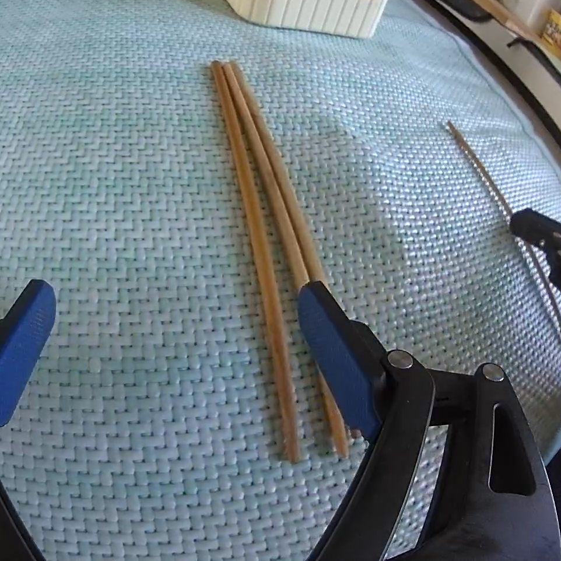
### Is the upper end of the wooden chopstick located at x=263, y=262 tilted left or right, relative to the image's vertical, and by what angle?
Left by 11 degrees

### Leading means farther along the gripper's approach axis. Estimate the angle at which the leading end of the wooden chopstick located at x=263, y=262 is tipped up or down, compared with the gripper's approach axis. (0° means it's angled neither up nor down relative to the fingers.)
Up by 38 degrees

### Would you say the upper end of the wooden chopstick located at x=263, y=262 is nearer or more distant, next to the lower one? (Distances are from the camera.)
More distant

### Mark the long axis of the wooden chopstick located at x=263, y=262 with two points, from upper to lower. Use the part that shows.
x=215, y=61 and x=294, y=462

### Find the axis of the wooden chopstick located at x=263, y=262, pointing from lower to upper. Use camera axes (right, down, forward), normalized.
x=-0.20, y=-0.92, z=0.34

